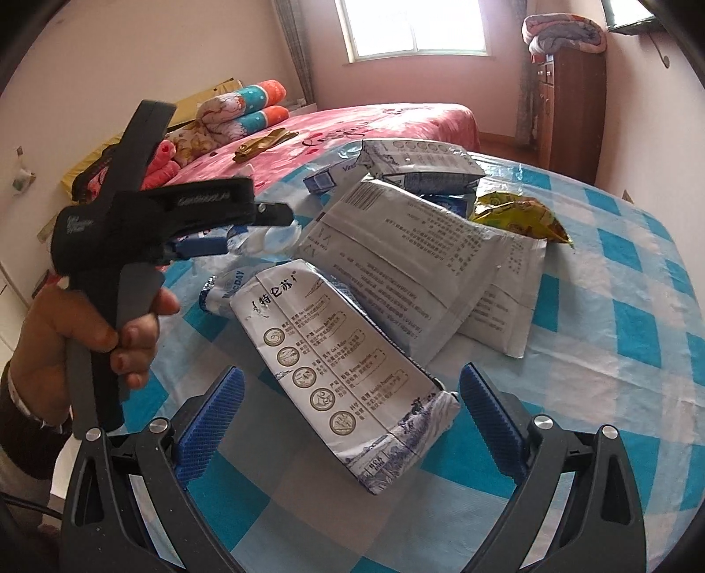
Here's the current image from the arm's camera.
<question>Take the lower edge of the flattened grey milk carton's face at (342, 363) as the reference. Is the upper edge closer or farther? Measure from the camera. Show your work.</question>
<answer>Normal (right, down, forward): [-0.12, -0.57, -0.81]
Result: farther</answer>
